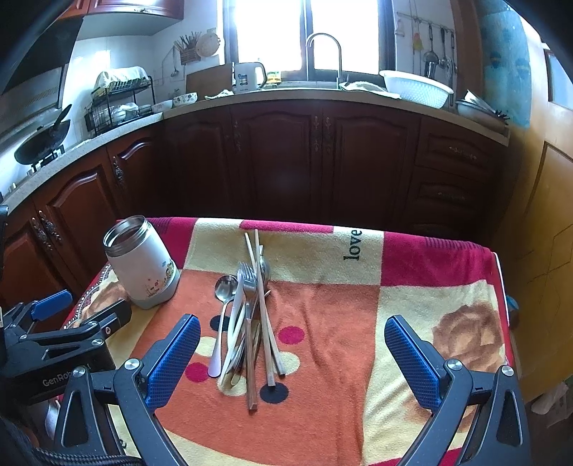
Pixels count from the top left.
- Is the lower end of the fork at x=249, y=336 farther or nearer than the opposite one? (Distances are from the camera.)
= Nearer.
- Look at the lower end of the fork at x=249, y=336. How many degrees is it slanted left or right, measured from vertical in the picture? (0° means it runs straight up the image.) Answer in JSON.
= {"direction": "right", "degrees": 1}
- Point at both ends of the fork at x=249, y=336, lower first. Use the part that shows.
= x=251, y=410 and x=250, y=262
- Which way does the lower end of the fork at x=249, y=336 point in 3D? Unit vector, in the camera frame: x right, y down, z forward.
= [0.07, 0.74, -0.67]
